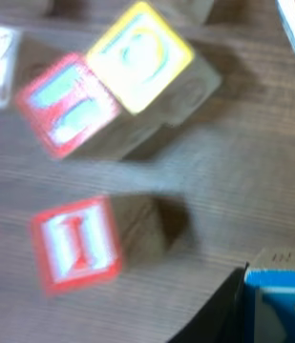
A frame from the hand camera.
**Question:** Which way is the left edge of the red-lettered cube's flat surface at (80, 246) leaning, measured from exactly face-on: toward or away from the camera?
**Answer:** away

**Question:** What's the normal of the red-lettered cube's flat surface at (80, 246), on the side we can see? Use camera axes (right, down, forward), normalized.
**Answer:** (-0.52, 0.01, -0.86)

